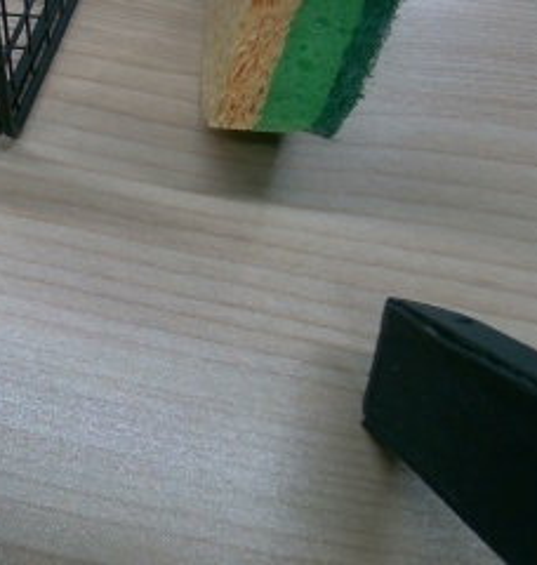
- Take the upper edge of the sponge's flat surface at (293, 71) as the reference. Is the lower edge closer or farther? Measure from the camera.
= farther
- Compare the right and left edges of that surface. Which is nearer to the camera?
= the left edge
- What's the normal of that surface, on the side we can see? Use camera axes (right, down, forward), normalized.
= x=0.08, y=0.69, z=-0.72
